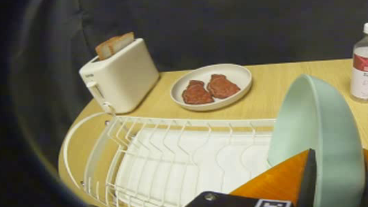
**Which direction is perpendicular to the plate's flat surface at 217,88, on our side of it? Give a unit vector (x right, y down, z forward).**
[-0.33, -0.79, -0.52]

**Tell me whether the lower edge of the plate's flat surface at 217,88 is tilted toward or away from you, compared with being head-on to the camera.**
toward

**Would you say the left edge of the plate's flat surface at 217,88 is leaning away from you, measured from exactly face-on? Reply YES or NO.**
YES

